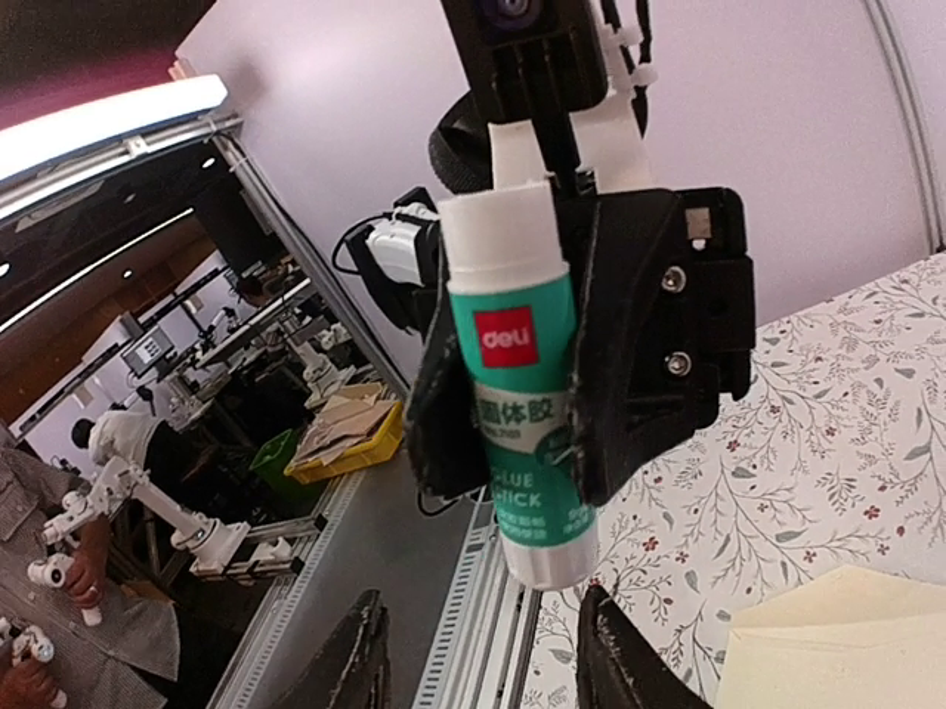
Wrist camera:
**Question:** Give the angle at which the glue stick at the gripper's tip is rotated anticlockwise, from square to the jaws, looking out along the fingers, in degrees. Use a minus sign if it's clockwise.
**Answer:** 8

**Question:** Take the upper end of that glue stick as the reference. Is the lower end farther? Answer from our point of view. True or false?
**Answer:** True

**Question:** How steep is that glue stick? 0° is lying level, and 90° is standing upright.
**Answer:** 67°

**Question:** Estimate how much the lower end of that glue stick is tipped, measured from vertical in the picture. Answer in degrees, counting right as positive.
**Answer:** 8

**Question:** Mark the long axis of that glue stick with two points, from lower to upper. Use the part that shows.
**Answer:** (549, 590) and (491, 190)

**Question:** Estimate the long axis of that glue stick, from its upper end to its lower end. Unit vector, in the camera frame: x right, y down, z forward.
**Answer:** x=0.17, y=0.94, z=0.28

